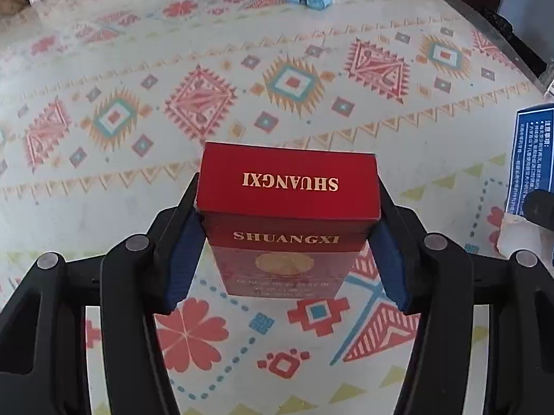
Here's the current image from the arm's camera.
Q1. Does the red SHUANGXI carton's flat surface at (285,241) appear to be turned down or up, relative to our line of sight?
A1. down

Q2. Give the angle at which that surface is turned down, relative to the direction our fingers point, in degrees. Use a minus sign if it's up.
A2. 22

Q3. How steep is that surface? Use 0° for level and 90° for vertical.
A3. 83 deg

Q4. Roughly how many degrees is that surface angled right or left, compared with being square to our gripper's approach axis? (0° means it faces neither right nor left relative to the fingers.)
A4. 3 deg left

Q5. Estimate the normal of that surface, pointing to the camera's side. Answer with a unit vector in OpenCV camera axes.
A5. [-0.06, 0.84, -0.54]

